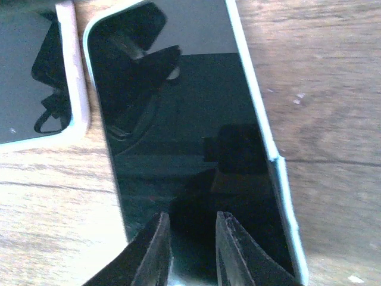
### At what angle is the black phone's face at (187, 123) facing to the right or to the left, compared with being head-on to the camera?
14° left.

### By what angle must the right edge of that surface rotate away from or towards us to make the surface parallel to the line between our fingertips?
Turn it 13° away from us.

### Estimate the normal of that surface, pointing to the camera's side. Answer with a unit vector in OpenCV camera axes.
x=-0.24, y=0.05, z=-0.97

